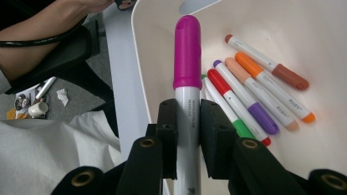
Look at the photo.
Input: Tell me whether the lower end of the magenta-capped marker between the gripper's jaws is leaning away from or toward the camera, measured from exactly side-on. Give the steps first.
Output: Ends: lower x=187, y=89; upper x=189, y=15
Axis, upper to lower (right, down, forward): (-0.04, 0.98, -0.20)
Result: Toward the camera.
